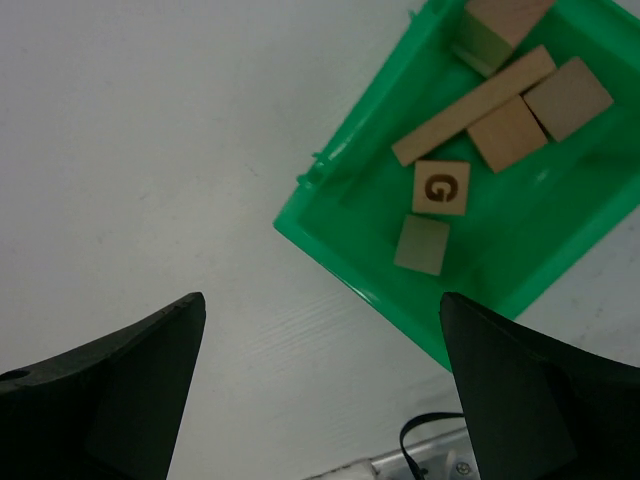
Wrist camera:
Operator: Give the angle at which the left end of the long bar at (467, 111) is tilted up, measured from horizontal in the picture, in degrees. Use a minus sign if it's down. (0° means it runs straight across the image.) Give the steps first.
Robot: Ends: left (396, 156); right (551, 57)
Result: -33
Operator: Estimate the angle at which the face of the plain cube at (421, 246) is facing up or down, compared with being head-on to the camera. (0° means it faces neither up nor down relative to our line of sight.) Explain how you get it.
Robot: Normal (right, down, forward): [-0.21, -0.31, -0.93]
Result: Up by 17 deg.
